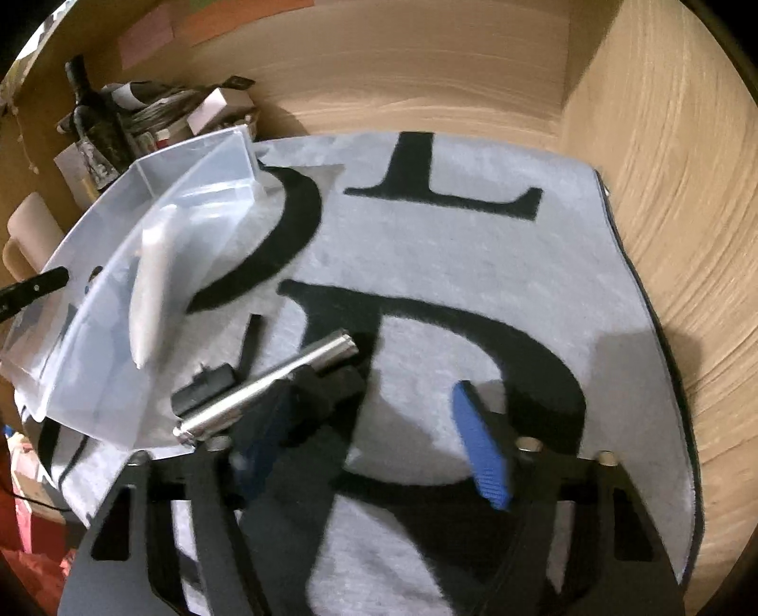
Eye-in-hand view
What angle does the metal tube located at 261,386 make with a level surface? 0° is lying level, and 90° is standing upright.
1 degree
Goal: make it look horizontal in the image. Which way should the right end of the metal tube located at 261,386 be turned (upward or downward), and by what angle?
turn it down by 31 degrees
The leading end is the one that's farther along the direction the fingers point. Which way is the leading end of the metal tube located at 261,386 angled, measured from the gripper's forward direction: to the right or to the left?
right
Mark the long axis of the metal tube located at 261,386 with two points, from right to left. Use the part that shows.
348,332 and 176,438
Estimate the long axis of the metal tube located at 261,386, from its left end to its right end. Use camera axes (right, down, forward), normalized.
(0.82, -0.50, 0.27)
